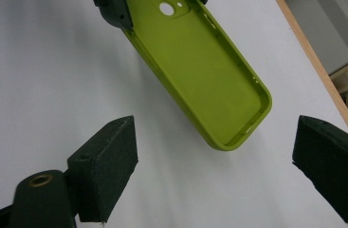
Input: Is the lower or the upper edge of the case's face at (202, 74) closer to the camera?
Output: the lower edge
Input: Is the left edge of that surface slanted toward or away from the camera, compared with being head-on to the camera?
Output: toward the camera
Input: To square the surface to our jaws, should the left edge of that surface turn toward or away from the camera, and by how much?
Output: turn it 23 degrees away from the camera
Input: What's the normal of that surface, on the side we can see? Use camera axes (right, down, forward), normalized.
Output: x=0.30, y=-0.24, z=-0.92
